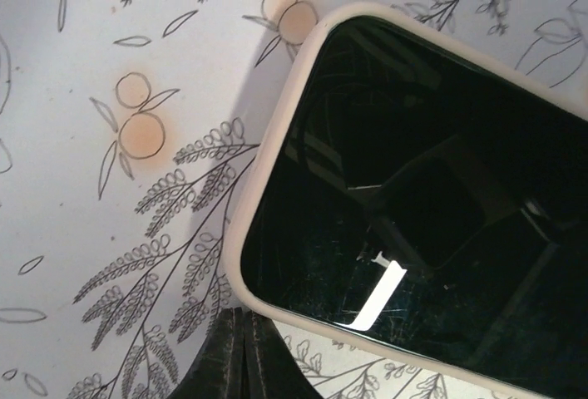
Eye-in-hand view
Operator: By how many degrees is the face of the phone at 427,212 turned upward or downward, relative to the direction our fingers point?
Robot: Up by 16 degrees.
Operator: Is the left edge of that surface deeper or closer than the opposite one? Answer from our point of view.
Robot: Closer.
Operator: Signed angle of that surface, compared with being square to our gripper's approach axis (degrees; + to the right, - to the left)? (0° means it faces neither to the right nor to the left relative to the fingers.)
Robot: 8
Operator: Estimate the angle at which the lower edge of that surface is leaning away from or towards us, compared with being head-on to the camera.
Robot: Away by 12 degrees.
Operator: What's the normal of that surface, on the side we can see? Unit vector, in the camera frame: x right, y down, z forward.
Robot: x=0.26, y=0.15, z=-0.95
